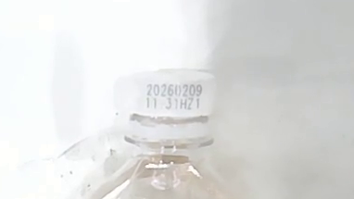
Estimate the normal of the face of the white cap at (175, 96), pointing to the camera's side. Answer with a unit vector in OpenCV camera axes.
(-0.14, 0.13, -0.98)
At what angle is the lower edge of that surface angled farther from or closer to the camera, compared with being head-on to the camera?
7 degrees farther
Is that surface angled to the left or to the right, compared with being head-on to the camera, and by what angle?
8 degrees left
